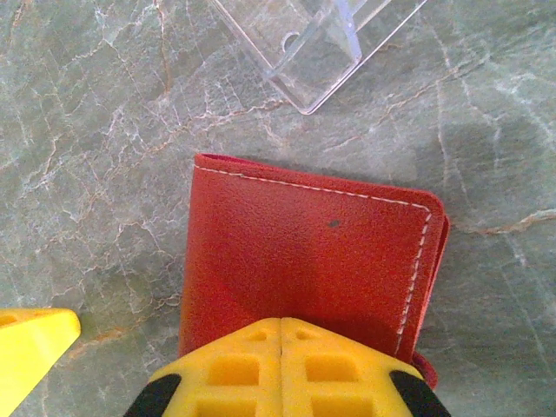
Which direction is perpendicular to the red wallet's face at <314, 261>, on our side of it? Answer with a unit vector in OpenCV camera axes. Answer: (-0.35, 0.12, -0.93)
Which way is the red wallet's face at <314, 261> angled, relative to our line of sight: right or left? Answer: Left.
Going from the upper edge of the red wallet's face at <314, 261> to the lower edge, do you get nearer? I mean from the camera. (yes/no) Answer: No.
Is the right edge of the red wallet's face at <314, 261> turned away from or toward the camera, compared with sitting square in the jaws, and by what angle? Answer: Toward by 20°.
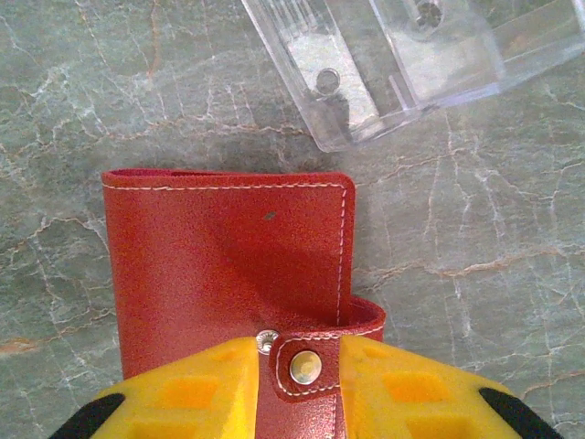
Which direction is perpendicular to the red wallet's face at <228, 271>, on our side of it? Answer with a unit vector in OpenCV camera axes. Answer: (0.06, 0.26, -0.96)
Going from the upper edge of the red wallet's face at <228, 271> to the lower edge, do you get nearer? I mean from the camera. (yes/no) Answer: No.
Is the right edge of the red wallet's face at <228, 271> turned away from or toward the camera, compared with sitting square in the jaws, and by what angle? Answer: Away by 4°.
